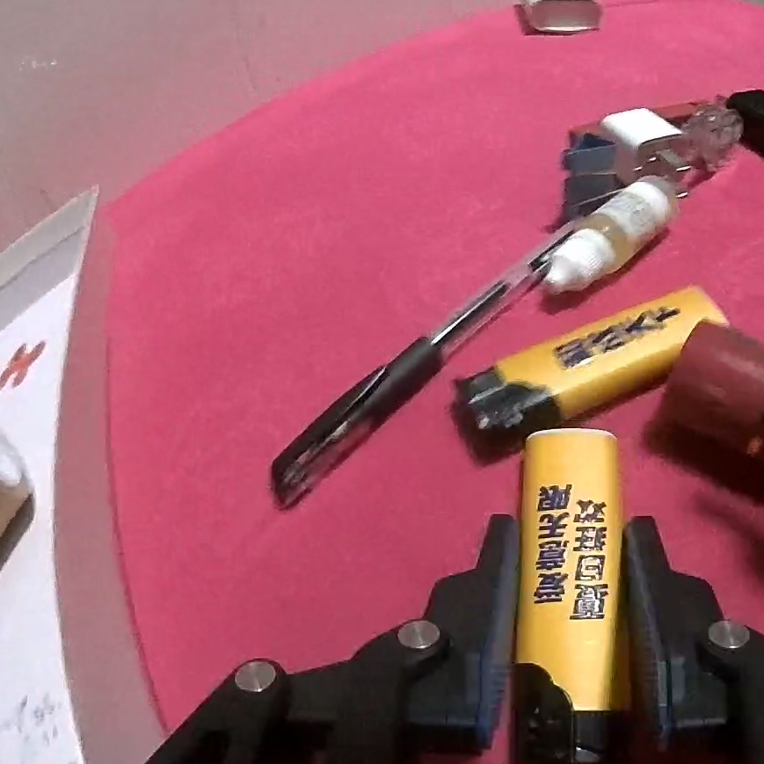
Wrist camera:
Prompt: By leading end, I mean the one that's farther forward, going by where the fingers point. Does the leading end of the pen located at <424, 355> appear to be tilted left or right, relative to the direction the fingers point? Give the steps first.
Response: Ends: right <588, 224>; left <271, 495>
Axis, left to right (right, down, forward): (0.74, -0.63, 0.24)
Fingers: (0.31, -0.22, 0.92)
Result: Right.

